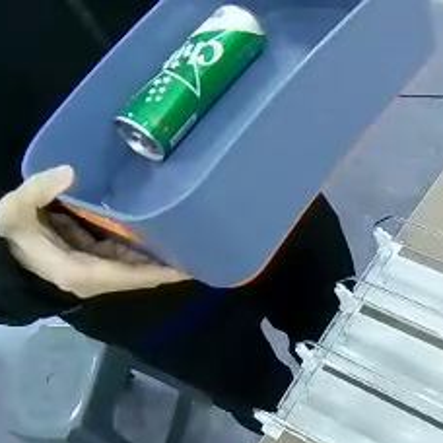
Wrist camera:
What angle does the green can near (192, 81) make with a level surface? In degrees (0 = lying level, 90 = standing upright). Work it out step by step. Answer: Ends: lower (131, 148); upper (256, 18)
Axis, upper to lower (right, down, forward): (-0.60, 0.76, -0.25)
Up: (-0.42, -0.56, -0.72)
Result: 0 deg
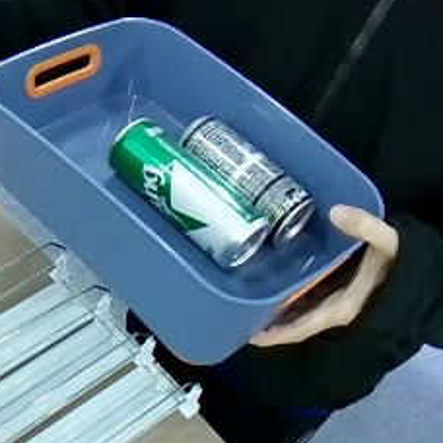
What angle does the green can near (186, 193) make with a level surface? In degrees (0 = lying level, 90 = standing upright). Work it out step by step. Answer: Ends: right (254, 253); left (117, 136)
Axis, left to right (right, down, forward): (0.72, 0.64, -0.26)
Up: (0.26, -0.68, -0.69)
Result: 4 deg
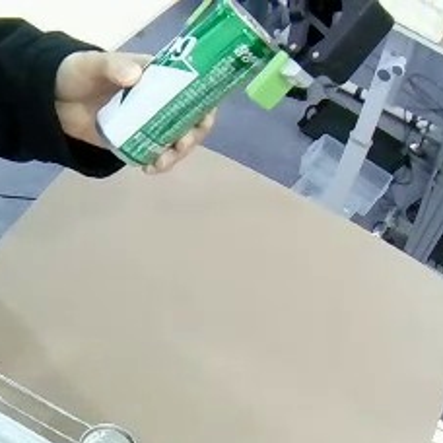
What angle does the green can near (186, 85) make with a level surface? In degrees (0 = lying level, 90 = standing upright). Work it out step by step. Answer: Ends: left (114, 147); right (259, 25)
Axis, right to left (right, down, forward): (-0.77, 0.57, 0.30)
Up: (0.22, -0.67, -0.71)
Result: 50 deg
